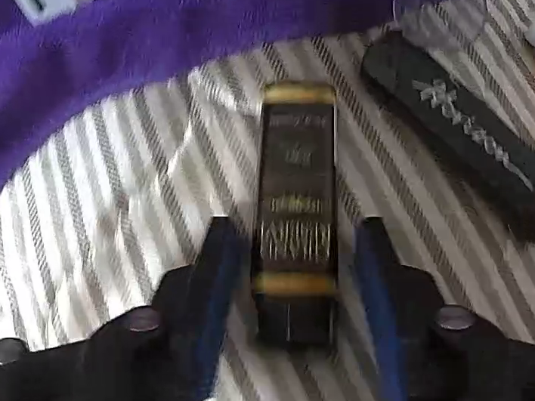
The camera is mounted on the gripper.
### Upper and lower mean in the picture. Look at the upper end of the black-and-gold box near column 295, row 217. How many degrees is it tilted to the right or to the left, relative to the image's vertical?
0 degrees

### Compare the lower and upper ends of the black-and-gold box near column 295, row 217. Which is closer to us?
the lower end

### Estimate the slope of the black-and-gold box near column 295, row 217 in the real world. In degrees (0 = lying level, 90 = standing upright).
1 degree

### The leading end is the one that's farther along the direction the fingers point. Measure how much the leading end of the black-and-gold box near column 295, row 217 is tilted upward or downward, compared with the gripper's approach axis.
45 degrees upward

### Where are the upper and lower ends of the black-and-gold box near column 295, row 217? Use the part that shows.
column 295, row 81 and column 296, row 351

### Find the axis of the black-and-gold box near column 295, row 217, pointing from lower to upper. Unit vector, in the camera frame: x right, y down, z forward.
(0.02, -0.95, 0.32)

